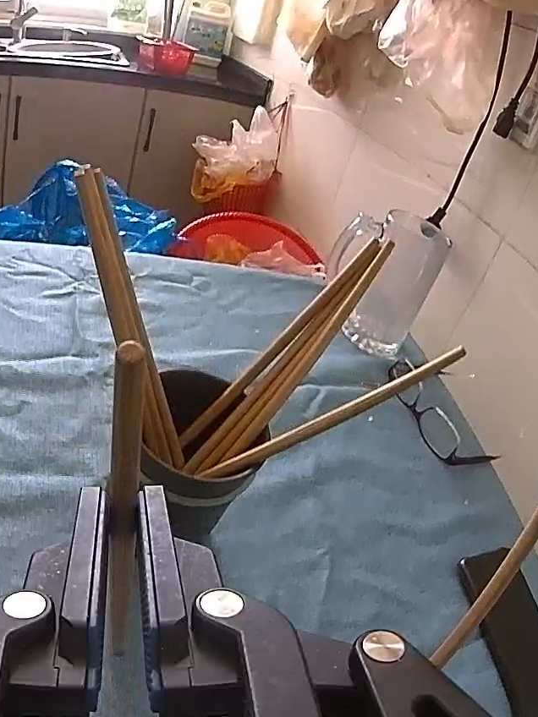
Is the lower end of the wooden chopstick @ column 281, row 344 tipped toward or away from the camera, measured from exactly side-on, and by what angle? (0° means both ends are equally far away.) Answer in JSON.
{"direction": "away", "degrees": 3}
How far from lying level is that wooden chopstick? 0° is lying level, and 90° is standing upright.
55°
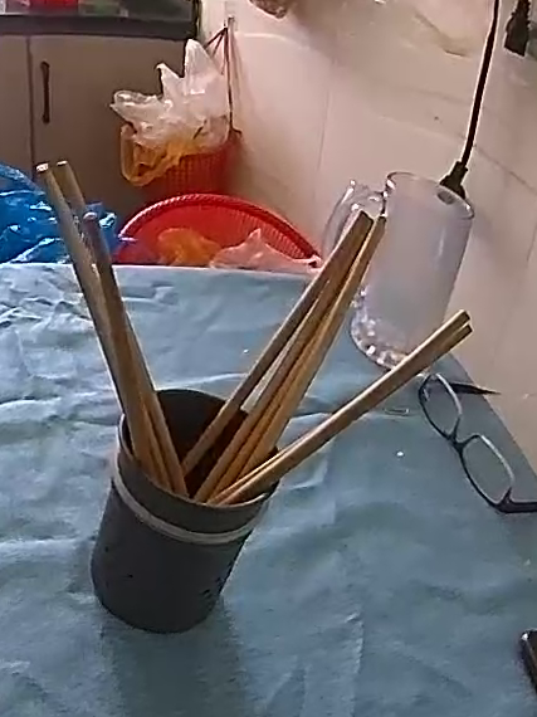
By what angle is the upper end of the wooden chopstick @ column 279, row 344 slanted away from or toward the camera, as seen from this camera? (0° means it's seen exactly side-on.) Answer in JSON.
{"direction": "toward", "degrees": 4}
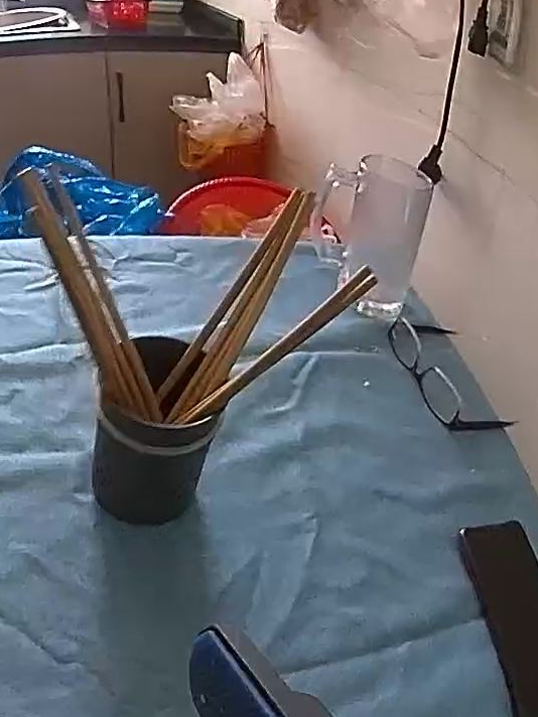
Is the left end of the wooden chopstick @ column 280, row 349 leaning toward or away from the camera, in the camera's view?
away
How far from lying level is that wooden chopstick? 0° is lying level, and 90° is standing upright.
56°
